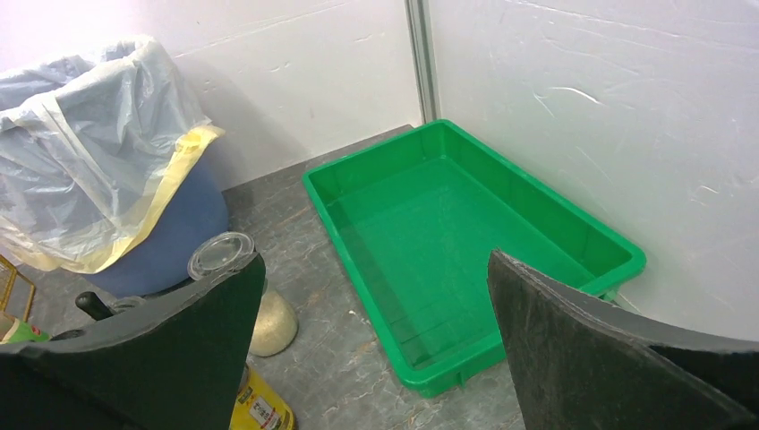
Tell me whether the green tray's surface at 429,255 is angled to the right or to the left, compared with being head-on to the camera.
Left.

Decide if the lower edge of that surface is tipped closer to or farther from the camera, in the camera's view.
Closer.

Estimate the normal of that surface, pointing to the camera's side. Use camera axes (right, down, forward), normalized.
(-0.21, -0.75, -0.63)

